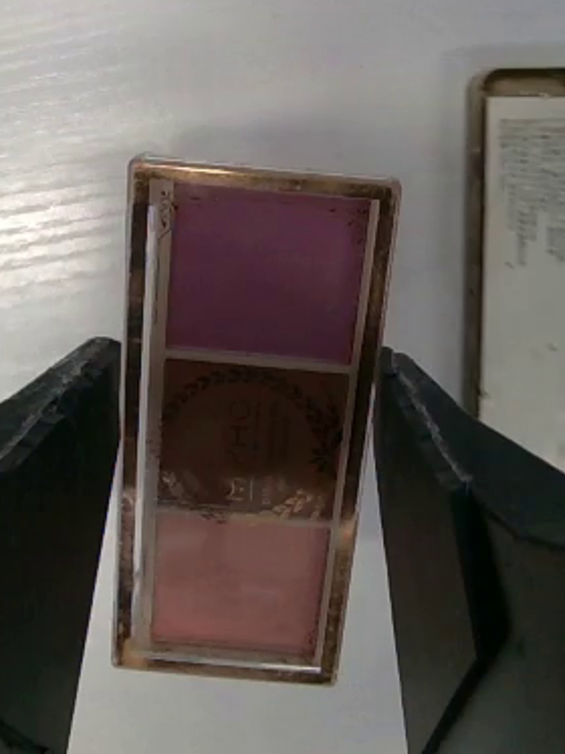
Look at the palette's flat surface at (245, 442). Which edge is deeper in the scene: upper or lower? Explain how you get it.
Normal (right, down, forward): x=0.04, y=0.36, z=-0.93
Result: lower
